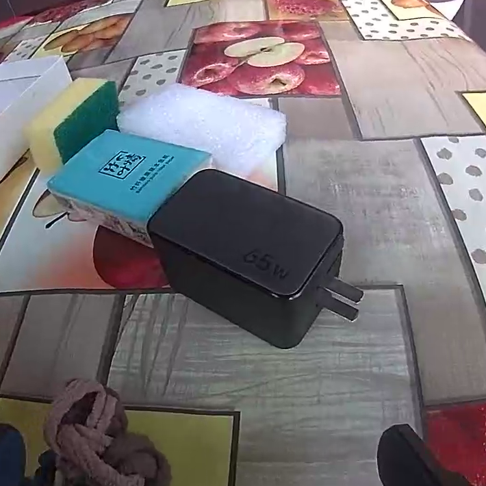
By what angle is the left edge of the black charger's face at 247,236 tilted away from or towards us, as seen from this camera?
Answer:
7° away
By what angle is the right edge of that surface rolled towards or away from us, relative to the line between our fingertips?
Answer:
11° towards
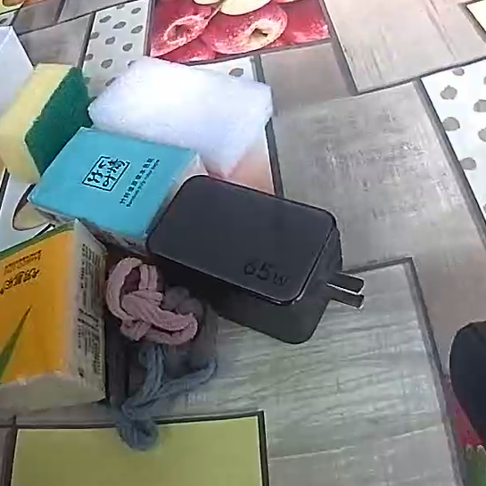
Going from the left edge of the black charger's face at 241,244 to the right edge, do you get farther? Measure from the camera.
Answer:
No
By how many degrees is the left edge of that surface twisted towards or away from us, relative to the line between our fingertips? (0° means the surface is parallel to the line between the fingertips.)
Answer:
14° away
